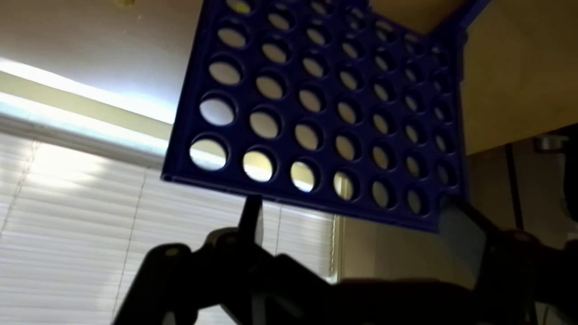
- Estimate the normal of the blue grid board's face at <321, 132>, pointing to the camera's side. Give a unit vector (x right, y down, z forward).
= [0.40, -0.29, -0.87]
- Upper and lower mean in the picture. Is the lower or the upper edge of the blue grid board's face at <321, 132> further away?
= Upper.
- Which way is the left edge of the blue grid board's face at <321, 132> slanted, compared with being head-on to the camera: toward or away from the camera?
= Toward.
